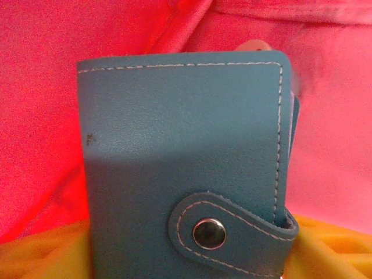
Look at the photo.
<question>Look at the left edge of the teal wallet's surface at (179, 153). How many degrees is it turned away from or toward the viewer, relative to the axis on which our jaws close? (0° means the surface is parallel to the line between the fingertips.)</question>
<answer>1° toward</answer>
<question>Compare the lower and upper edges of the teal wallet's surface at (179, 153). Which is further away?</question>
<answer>lower</answer>
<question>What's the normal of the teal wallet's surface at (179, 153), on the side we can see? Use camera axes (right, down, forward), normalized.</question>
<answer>x=0.02, y=0.11, z=-0.99</answer>
